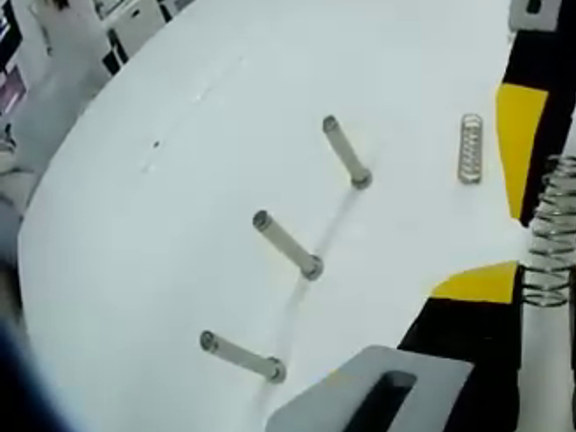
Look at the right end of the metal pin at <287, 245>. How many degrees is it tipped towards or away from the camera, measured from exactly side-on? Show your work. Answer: Ends: right <319, 274>; left <256, 214>
Axis, left to right (right, down, forward): [0.52, 0.53, 0.67]
Result: 46 deg away from the camera.
